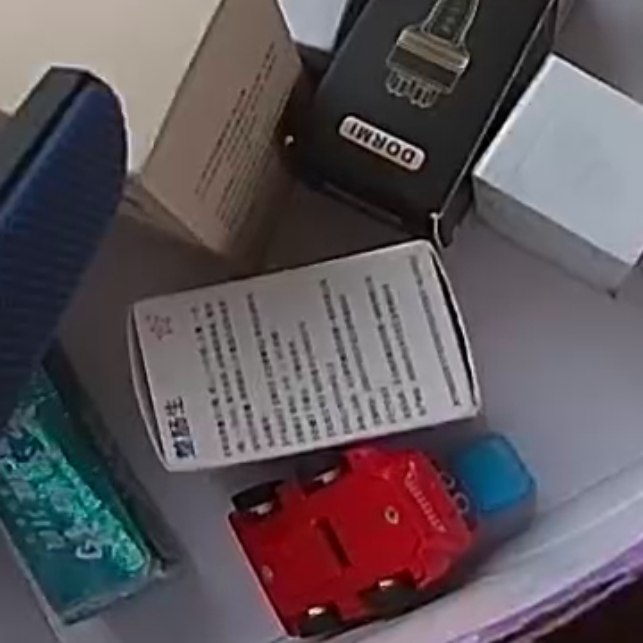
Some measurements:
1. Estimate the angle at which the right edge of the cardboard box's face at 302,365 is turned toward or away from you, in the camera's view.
9° toward
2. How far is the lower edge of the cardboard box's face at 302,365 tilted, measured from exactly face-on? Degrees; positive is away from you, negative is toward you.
-6
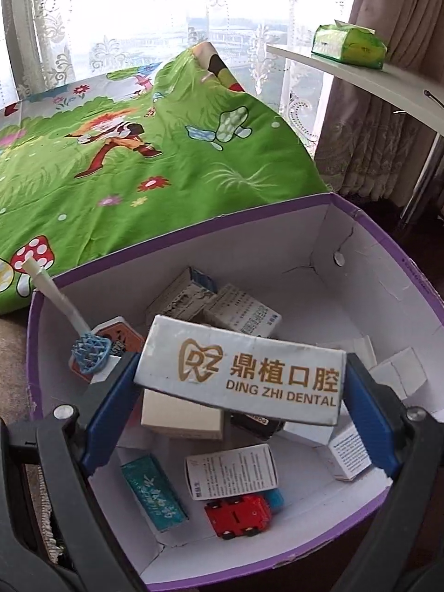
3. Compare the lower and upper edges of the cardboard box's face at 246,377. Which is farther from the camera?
Upper
